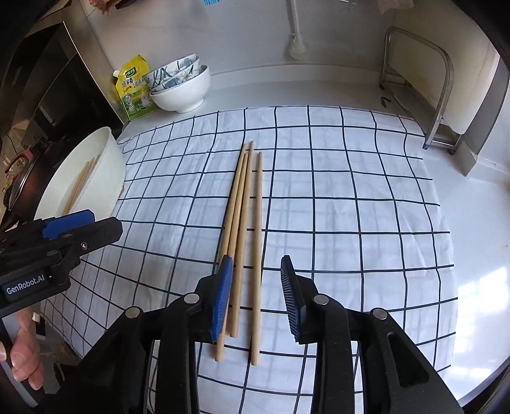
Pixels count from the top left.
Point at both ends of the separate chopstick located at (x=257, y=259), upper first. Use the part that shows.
(x=259, y=152) and (x=255, y=365)

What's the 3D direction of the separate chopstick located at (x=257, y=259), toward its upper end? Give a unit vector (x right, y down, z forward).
(0.03, -0.85, 0.52)

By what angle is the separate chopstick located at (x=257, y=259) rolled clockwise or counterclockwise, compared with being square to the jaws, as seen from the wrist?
2° clockwise.

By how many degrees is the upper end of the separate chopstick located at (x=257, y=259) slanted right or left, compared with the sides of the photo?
1° right.

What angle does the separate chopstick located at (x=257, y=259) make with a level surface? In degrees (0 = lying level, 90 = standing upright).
0°.

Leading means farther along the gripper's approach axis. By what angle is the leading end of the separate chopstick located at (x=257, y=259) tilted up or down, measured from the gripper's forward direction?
47° up.

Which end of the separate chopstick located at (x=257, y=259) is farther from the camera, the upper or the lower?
The upper end.

